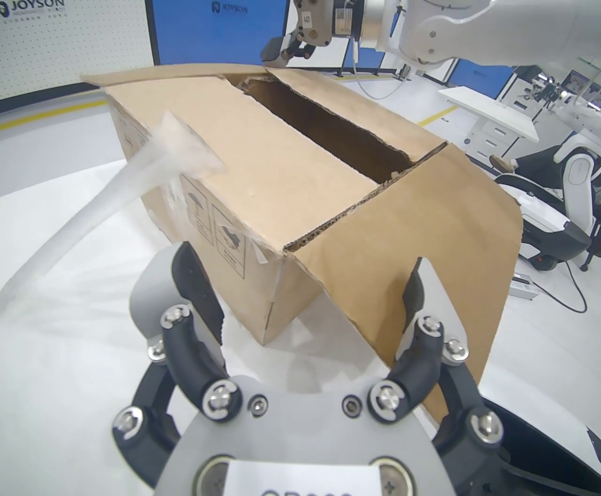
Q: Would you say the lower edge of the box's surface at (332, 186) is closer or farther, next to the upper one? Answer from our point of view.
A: closer
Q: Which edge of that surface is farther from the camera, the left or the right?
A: the right edge
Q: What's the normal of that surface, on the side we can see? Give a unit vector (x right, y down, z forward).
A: x=0.22, y=-0.59, z=-0.78
